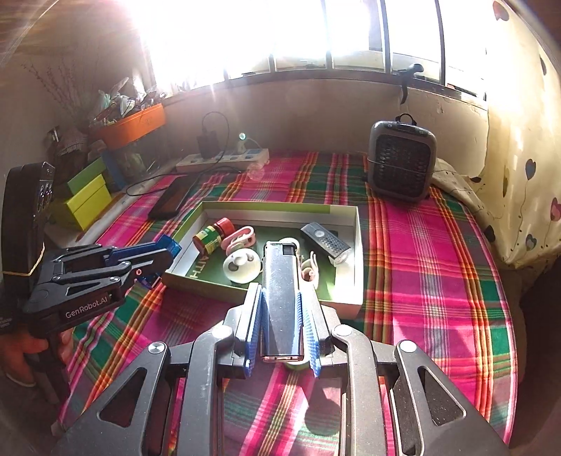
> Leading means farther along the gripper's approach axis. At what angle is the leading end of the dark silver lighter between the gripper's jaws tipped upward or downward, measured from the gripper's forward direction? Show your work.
Ends: upper (x=279, y=241); lower (x=283, y=361)
Axis, lower to upper (right, down, forward): x=-0.04, y=-0.77, z=0.63
Fingers: x=-0.01, y=-0.22, z=0.97
Result: 38 deg up
